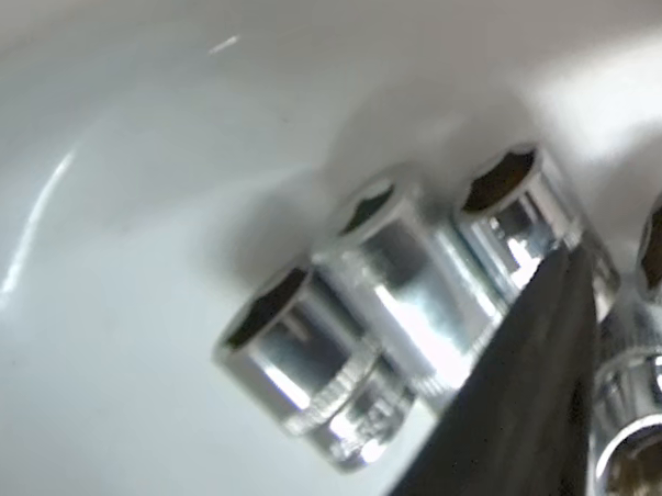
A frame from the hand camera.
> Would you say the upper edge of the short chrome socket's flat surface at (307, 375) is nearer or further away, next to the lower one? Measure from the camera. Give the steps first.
Normal (right, down, forward): (-0.14, 0.41, -0.90)
Result: nearer
